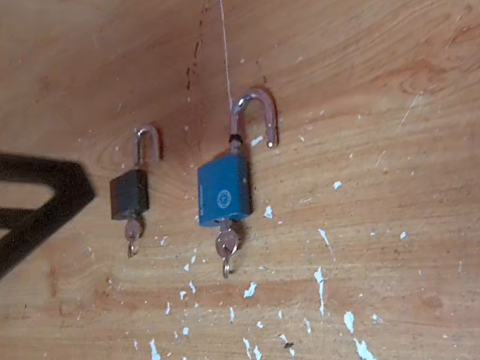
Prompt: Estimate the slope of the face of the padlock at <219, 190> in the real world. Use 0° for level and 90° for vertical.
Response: 6°.

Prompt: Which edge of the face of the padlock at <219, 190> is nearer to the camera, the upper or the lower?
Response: Lower.

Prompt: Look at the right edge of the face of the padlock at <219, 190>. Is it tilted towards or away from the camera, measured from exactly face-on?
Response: Towards.

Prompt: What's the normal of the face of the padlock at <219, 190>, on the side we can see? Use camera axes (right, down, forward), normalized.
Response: (-0.67, -0.23, -0.71)

